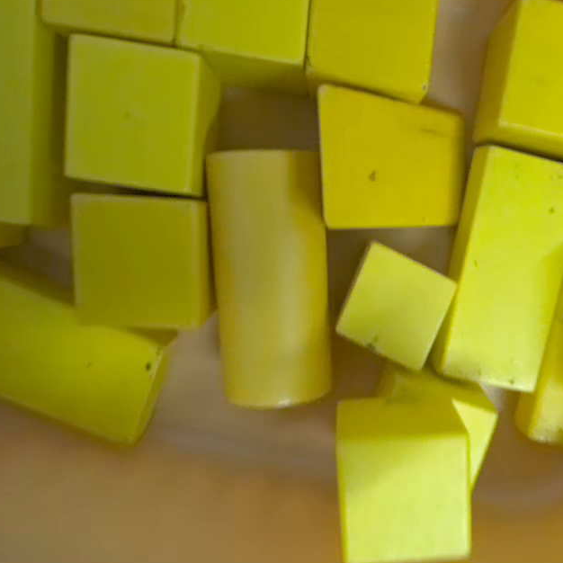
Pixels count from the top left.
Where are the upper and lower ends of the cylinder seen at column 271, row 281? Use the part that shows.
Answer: column 258, row 150 and column 284, row 407
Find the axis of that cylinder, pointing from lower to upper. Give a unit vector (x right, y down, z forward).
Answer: x=-0.09, y=-0.99, z=-0.09
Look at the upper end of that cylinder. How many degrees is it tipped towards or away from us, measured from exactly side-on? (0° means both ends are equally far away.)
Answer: towards by 5°
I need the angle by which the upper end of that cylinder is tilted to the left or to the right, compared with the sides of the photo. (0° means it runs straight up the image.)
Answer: left by 6°
